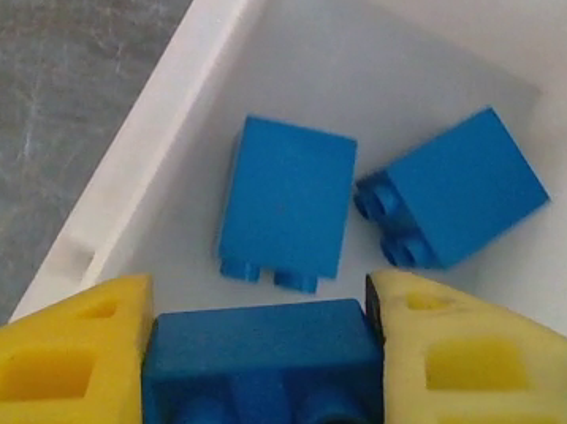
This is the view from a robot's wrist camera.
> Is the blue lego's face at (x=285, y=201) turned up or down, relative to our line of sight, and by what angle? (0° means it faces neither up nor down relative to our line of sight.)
Up by 4°.
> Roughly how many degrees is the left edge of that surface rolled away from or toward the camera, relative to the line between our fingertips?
Toward the camera by 10°.
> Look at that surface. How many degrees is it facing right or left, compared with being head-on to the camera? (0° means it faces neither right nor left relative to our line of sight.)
Right by 10°.
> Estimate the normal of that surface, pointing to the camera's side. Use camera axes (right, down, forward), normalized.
x=0.17, y=-0.06, z=-0.98
